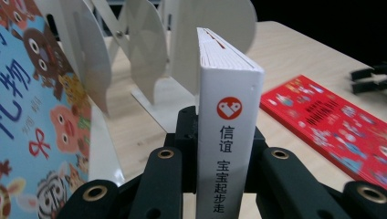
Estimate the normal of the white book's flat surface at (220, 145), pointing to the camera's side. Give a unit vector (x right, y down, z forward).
x=-0.02, y=0.46, z=-0.89
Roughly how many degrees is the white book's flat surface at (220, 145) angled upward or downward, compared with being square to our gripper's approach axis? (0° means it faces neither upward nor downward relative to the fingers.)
Downward by 10 deg
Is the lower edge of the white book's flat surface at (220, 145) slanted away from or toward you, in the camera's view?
Away from me
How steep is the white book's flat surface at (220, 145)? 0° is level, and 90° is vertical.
77 deg
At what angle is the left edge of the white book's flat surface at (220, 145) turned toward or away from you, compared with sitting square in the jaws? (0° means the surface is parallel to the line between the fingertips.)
Away from me by 1 deg
